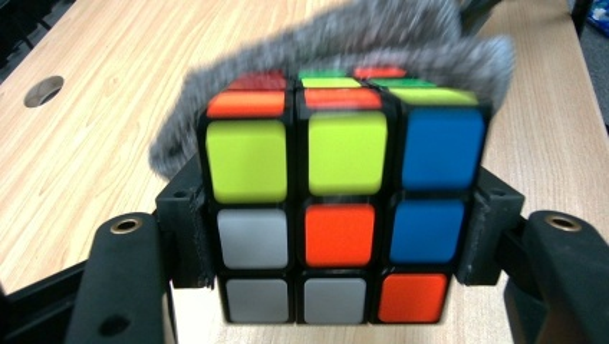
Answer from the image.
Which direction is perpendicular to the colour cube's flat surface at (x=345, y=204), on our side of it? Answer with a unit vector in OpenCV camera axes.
[-0.02, 0.37, -0.93]
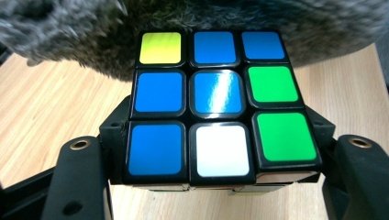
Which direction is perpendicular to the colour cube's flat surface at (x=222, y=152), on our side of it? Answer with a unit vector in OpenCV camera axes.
[-0.02, -0.40, -0.92]
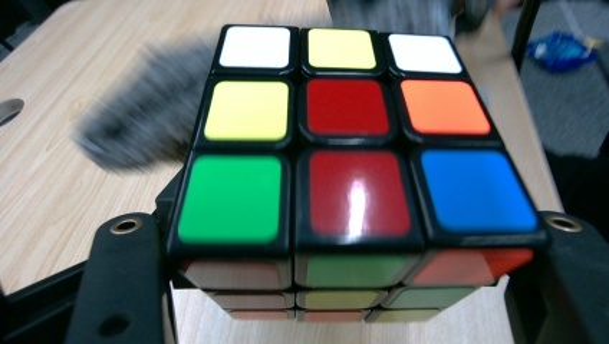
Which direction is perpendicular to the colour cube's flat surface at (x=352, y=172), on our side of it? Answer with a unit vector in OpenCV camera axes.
[-0.01, -0.52, -0.85]
